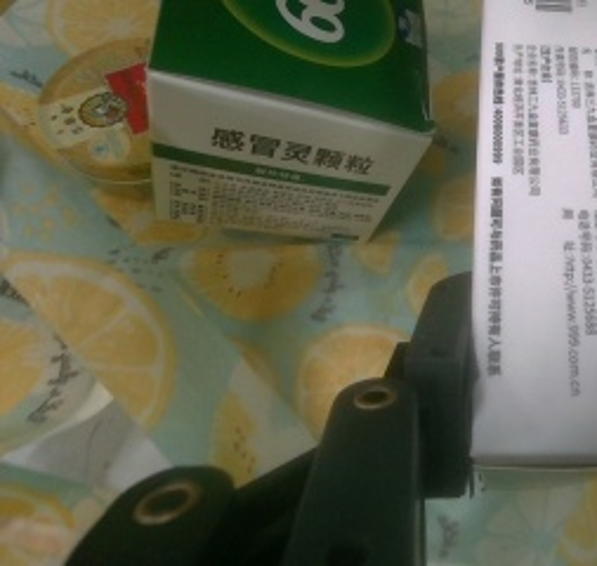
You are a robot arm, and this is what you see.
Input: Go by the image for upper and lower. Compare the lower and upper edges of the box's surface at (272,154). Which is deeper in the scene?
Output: Lower
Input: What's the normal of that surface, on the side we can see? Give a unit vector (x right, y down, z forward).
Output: [-0.02, 0.91, -0.41]
